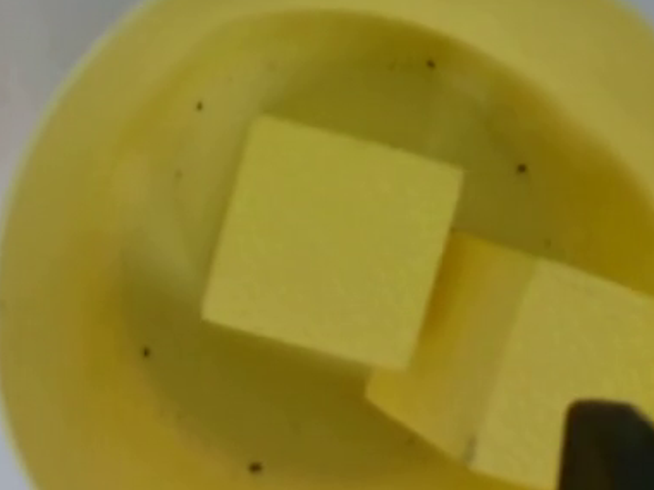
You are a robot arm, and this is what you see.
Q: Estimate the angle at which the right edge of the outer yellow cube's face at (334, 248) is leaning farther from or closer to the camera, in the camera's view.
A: 8 deg farther from the camera.
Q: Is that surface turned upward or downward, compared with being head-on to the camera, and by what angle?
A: 7 deg downward.
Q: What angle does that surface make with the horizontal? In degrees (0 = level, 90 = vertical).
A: 2 deg.
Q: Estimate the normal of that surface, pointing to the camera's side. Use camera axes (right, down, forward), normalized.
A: [0.12, 0.12, -0.99]
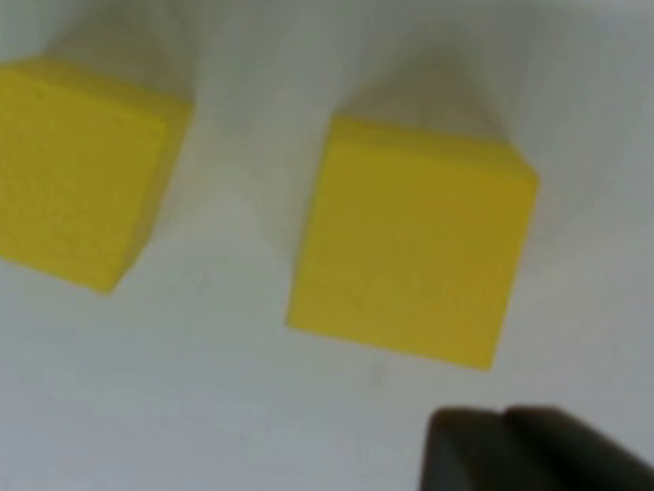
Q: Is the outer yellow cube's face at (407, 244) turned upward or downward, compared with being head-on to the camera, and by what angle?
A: 15 deg downward.
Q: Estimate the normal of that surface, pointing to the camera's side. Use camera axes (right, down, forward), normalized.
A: [0.02, 0.26, -0.97]
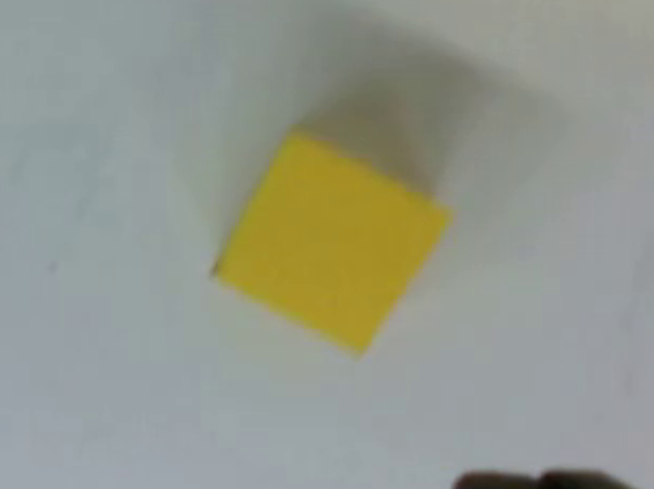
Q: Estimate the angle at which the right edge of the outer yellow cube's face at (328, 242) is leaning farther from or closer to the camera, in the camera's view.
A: 2 deg farther from the camera.
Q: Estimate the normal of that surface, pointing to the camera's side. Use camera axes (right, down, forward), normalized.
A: [0.04, 0.11, -0.99]
